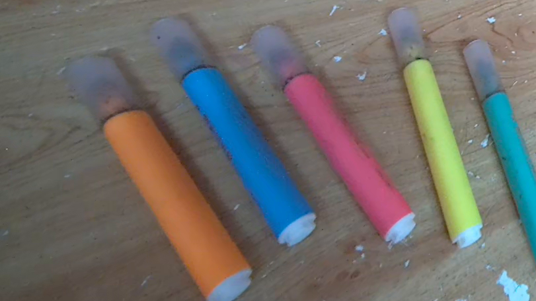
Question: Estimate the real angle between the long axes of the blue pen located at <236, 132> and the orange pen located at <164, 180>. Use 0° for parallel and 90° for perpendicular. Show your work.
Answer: Ends: lower <305, 237>; upper <161, 19>
Axis, upper to lower (right, down, forward): (0.49, 0.76, -0.42)
Other ends: upper <90, 55>; lower <234, 299>
Other axis, lower to upper: (-0.48, -0.76, 0.44)
Result: 1°

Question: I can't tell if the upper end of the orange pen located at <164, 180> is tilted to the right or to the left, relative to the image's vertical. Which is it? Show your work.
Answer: Ends: upper <90, 55>; lower <234, 299>
Result: to the left

